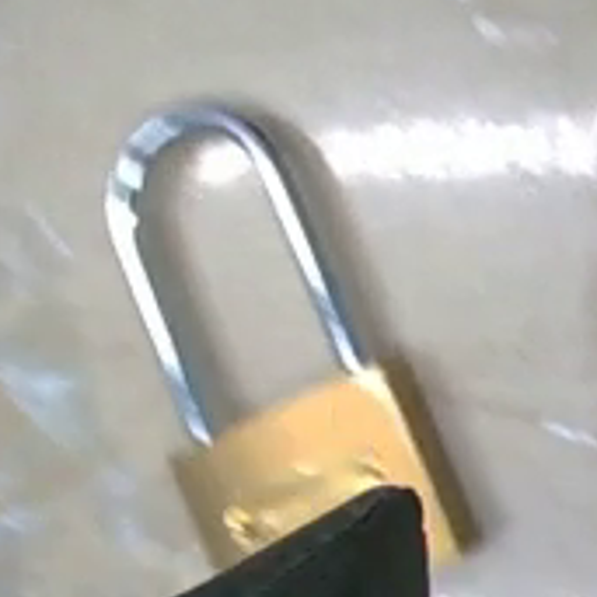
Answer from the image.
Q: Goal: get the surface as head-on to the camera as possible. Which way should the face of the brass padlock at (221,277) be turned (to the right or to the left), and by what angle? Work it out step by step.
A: Normal (right, down, forward): x=-0.51, y=0.04, z=-0.86
Result: Turn it to the right by 34°.
